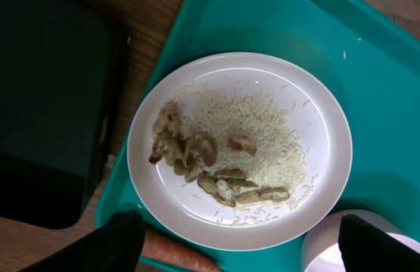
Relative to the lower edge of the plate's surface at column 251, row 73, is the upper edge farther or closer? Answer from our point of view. Closer.
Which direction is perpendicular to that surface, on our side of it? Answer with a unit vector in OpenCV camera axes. [-0.09, 0.38, -0.92]
